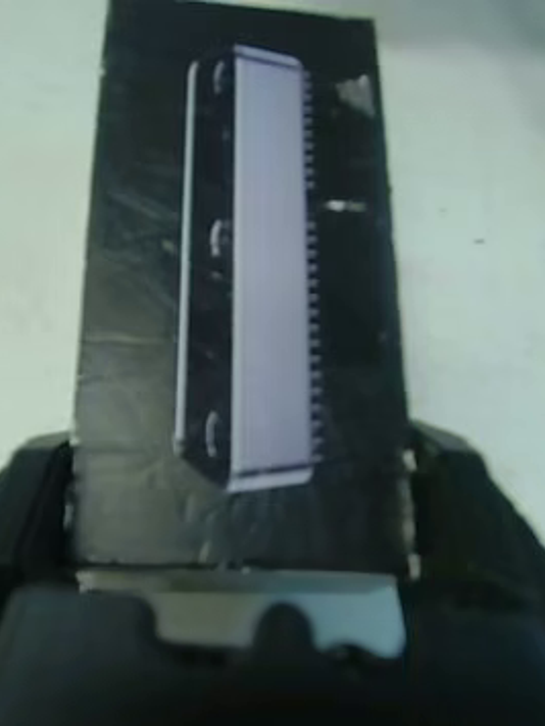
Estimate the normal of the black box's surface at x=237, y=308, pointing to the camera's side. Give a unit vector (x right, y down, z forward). [0.10, -0.49, -0.86]
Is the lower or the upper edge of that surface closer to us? lower
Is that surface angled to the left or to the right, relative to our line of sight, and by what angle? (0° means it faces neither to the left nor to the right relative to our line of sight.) 3° right
